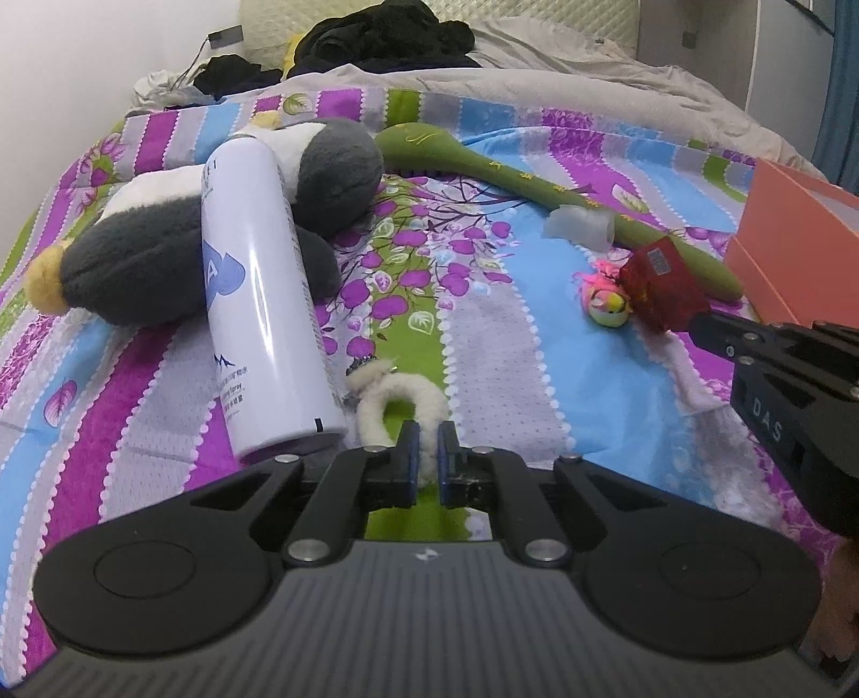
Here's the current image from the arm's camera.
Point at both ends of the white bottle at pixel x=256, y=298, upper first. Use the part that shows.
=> x=236, y=137 and x=295, y=456
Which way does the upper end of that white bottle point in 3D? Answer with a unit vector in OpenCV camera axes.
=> x=-0.35, y=-0.89, z=0.30
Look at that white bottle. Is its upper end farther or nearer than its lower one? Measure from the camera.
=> Farther
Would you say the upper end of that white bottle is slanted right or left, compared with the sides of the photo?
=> Left
